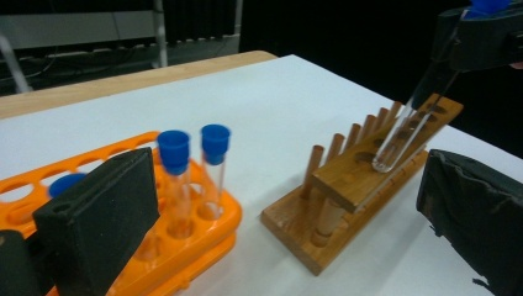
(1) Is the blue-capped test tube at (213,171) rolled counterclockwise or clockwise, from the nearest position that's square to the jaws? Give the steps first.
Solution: Ends: lower (209,220); upper (216,124)
Axis, upper to lower (right, down, forward): x=-0.17, y=0.78, z=0.60
Fingers: x=0.00, y=-0.30, z=0.95
Result: CW
